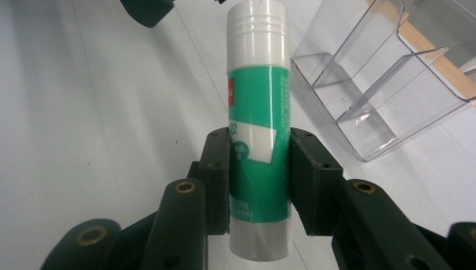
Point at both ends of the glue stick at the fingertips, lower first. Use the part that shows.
(265, 260) and (253, 0)

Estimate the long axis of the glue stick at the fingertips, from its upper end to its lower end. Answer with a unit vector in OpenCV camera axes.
[0.04, 1.00, -0.03]

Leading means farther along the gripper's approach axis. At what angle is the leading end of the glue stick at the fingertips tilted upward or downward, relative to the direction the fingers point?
Up by 70 degrees.

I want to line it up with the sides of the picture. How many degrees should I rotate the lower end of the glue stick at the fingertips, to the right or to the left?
Turn it left by 3 degrees.

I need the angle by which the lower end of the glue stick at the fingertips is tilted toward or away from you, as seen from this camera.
Toward by 3 degrees.

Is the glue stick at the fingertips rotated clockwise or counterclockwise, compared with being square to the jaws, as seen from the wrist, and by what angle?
CCW by 3 degrees.

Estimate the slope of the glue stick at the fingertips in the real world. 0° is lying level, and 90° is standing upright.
27 degrees.

